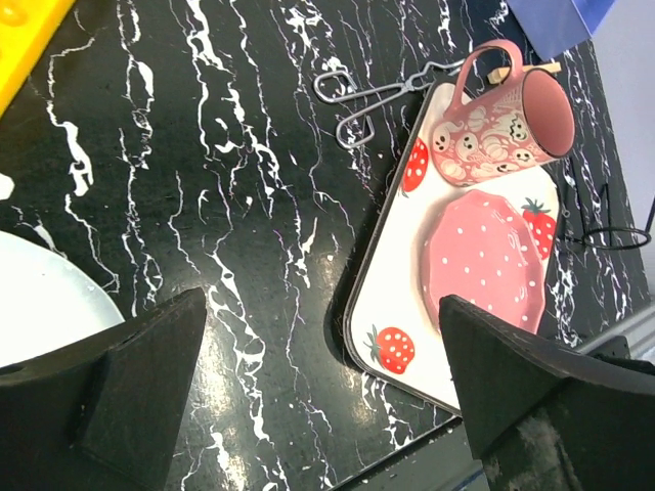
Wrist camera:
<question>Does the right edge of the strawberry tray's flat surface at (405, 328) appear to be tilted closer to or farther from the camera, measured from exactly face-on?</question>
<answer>Farther</answer>
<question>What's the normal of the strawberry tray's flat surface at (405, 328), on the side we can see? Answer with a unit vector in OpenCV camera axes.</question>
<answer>(0.45, -0.14, -0.88)</answer>
